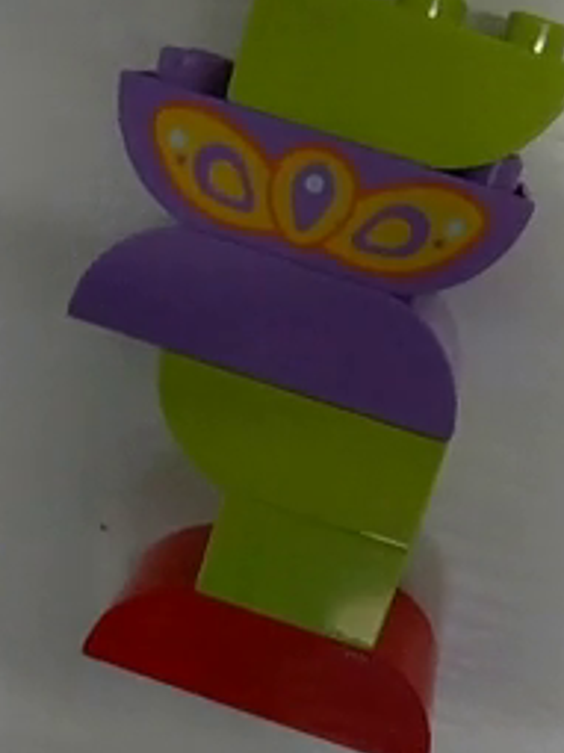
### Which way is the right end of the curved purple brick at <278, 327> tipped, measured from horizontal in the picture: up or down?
Down.

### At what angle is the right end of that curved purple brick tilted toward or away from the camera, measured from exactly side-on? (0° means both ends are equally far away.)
6° toward the camera.

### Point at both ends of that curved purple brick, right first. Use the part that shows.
<465, 397> and <85, 256>

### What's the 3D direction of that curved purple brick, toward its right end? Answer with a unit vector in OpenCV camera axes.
[0.93, 0.35, -0.08]

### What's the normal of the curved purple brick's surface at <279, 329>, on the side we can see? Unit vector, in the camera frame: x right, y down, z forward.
[-0.17, 0.22, -0.96]

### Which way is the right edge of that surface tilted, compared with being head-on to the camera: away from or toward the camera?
Toward the camera.

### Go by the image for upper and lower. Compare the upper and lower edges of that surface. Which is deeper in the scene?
The lower edge.

